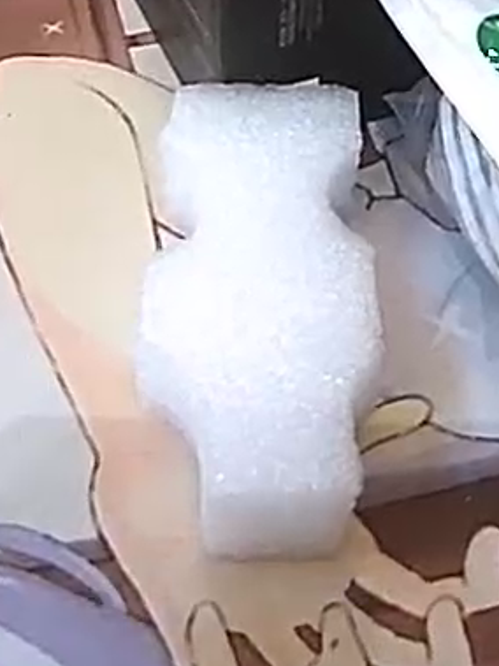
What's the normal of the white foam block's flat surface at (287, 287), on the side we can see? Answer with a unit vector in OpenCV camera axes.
[0.01, -0.58, -0.82]
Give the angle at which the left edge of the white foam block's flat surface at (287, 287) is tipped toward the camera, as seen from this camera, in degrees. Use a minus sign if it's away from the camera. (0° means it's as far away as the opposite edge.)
2
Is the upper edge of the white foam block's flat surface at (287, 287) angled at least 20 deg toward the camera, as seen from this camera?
no
